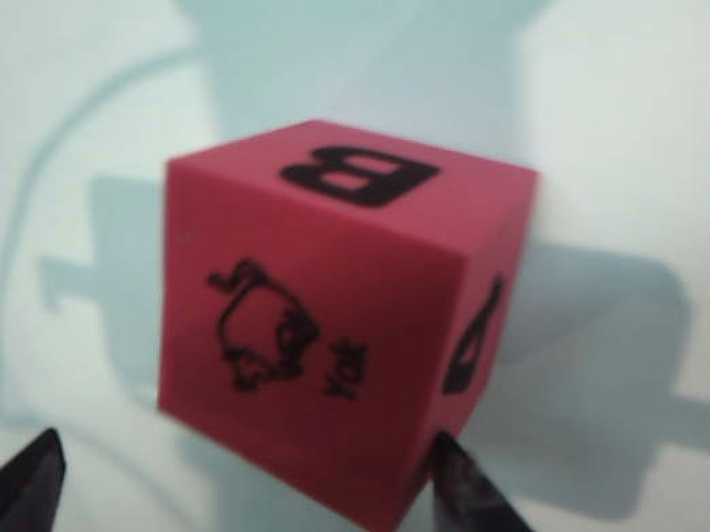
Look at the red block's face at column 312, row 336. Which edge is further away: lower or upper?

the lower edge

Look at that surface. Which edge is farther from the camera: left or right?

the left edge

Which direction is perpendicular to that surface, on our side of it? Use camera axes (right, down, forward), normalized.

(-0.38, 0.34, -0.86)

